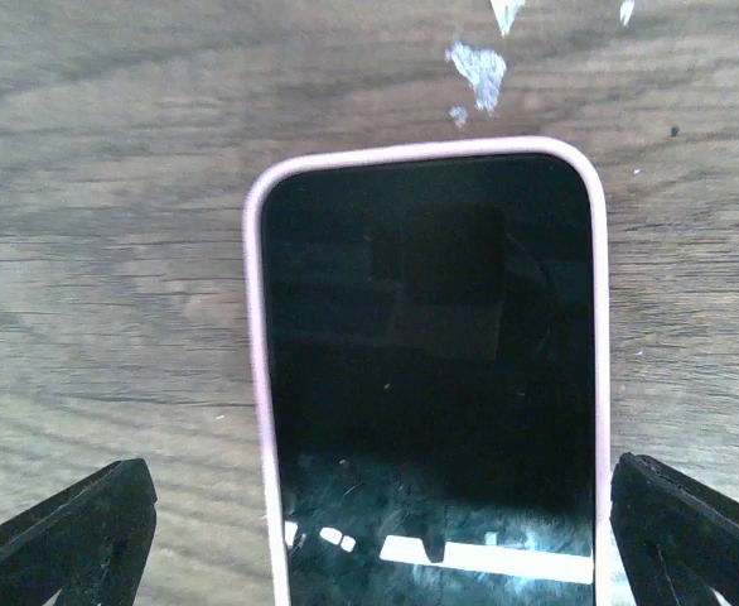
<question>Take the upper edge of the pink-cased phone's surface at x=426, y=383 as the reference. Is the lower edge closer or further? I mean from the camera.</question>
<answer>Further.</answer>
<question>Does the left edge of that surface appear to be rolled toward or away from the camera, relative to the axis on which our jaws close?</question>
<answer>Away from the camera.</answer>
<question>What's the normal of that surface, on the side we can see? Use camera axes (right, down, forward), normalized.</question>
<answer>[-0.17, 0.13, -0.98]</answer>
